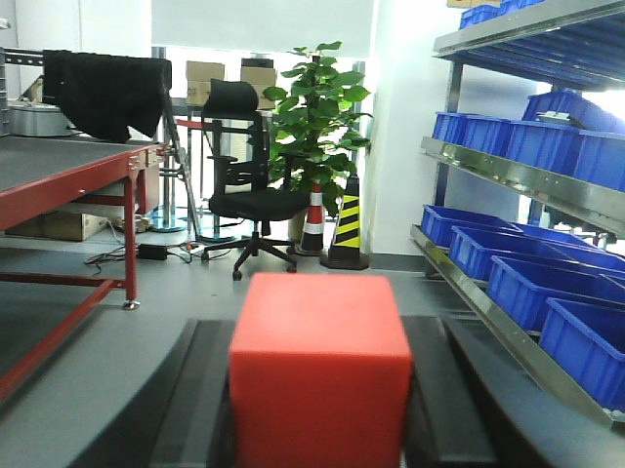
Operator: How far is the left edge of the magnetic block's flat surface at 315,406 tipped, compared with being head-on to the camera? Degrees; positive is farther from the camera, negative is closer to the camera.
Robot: -3
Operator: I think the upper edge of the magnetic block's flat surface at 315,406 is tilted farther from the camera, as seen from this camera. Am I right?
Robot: no
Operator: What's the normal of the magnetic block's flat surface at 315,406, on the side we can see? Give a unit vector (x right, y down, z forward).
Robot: (0.04, 0.35, -0.93)
